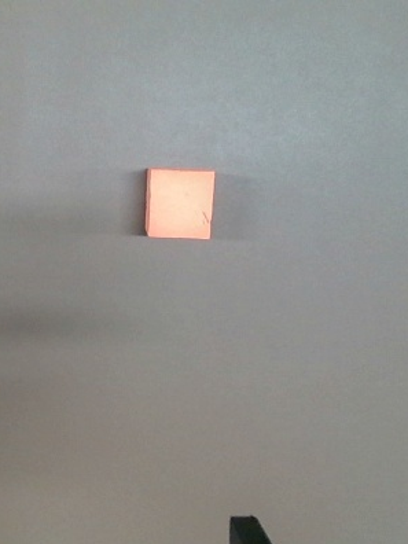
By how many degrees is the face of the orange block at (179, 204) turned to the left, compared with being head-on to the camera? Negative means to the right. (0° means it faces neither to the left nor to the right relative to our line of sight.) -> -5
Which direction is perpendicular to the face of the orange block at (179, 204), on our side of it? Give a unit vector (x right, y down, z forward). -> [0.13, 0.14, -0.98]
